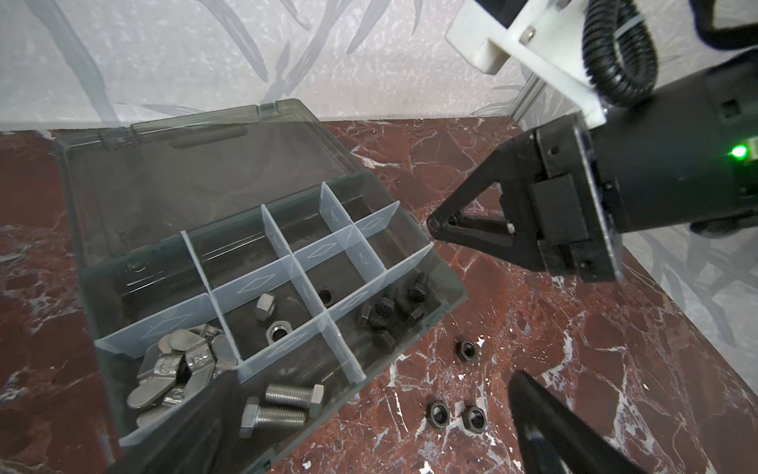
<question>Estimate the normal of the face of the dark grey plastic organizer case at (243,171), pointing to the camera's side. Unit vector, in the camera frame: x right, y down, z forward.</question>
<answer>x=0.26, y=-0.54, z=-0.80</answer>
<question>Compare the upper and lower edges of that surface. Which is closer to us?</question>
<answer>the lower edge</answer>
